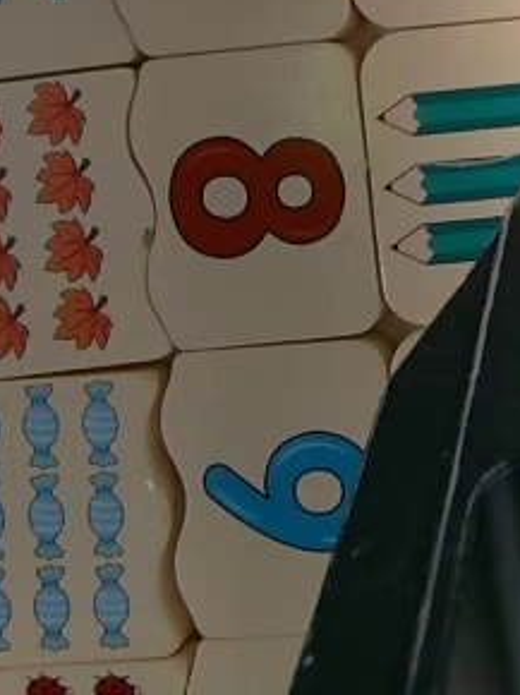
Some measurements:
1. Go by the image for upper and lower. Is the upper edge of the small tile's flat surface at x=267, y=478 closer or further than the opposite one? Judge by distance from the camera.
Closer
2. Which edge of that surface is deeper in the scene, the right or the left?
Left
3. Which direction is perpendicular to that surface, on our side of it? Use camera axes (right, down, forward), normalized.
[-0.40, 0.26, -0.88]
